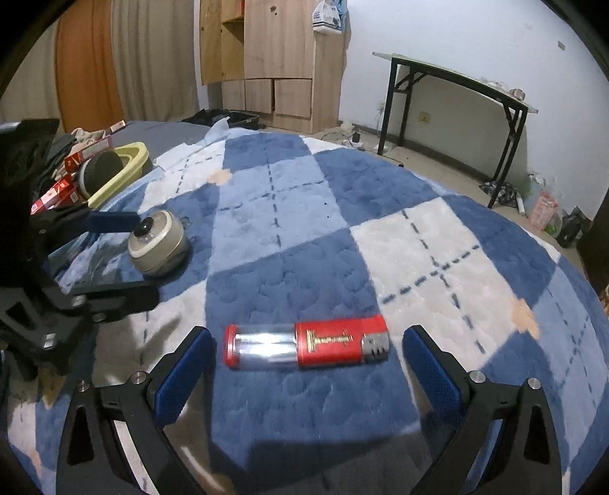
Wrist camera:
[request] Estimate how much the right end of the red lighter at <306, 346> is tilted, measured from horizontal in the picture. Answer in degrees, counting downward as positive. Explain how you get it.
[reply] Ends: right <389, 333>; left <222, 351>
Result: -6
